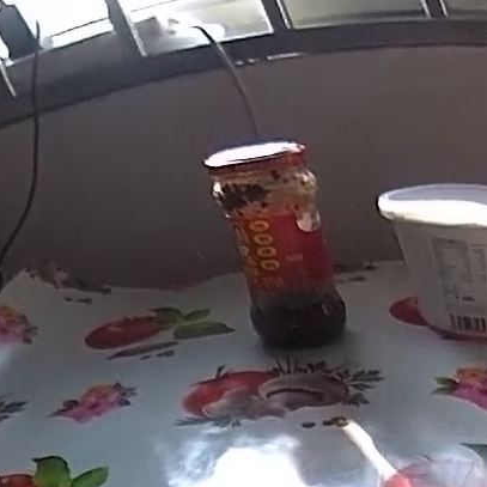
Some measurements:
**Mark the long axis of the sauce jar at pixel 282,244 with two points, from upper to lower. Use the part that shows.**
254,142 and 304,348

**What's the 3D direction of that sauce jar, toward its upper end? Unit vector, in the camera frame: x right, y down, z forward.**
[-0.20, -0.95, -0.22]

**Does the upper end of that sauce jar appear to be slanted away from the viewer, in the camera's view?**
No.

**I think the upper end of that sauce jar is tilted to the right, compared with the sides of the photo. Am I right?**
No.

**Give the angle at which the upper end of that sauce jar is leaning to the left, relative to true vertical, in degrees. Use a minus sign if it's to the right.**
-1

